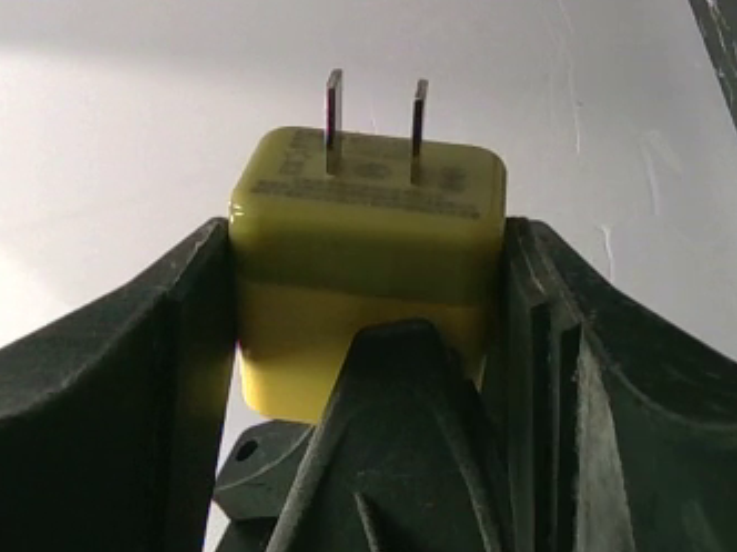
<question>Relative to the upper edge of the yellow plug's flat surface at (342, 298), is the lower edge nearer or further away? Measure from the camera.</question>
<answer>further away</answer>
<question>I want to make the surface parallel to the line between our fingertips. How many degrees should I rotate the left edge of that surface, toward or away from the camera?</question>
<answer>turn it toward the camera by 5 degrees</answer>
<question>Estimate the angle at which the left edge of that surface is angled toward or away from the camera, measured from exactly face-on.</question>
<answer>away from the camera by 10 degrees</answer>
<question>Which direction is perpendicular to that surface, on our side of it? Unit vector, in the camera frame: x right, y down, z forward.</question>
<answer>[-0.11, 0.61, -0.79]</answer>
